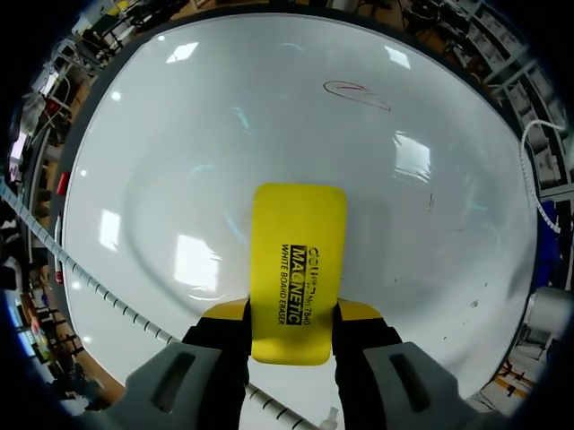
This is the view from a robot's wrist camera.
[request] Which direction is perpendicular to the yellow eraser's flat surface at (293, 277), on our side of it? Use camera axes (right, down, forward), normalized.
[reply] [-0.03, -0.10, -0.99]
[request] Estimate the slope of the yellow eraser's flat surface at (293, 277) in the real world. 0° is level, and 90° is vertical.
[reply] 1 degree
